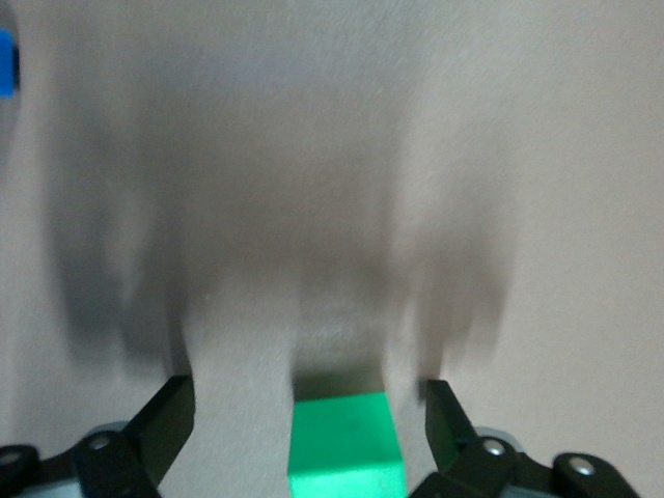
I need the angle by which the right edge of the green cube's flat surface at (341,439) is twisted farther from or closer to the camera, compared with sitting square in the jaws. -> Closer to the camera by 3°.
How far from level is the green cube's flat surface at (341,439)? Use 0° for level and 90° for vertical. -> 88°.
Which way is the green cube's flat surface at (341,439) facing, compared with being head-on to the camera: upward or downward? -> Upward.
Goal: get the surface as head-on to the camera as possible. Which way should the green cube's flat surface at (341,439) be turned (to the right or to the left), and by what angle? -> Turn it to the right by 6°.
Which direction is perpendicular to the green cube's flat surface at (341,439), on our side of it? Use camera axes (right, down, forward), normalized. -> [-0.07, -0.97, -0.22]
